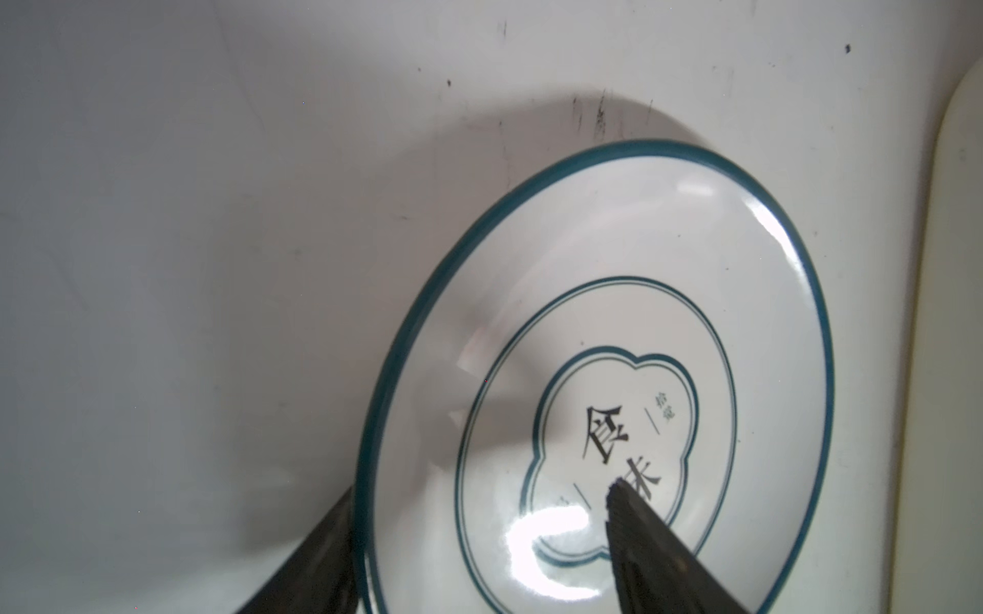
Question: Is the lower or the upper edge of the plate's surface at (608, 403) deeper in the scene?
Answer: the lower edge

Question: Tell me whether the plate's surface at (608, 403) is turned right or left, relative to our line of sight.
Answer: right

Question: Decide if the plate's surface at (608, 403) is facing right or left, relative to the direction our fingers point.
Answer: right

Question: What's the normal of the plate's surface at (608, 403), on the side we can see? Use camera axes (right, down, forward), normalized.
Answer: [0.36, 0.15, -0.92]

